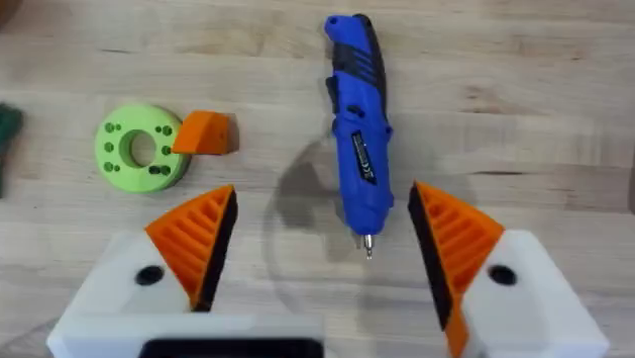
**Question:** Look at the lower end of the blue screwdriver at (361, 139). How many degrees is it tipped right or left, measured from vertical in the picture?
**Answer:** Right by 4°.

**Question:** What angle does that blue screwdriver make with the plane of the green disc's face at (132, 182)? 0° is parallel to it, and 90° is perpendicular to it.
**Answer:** 3°.

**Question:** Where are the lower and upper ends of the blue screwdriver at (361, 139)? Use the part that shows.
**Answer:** (369, 258) and (352, 12)

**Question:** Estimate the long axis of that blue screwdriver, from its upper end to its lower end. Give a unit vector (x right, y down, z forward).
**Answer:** x=0.07, y=1.00, z=0.01

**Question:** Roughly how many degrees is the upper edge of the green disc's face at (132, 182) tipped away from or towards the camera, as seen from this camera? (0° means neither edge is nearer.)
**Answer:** Towards by 4°.

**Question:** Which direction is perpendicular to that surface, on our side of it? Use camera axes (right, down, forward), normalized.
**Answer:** x=-0.04, y=0.05, z=-1.00

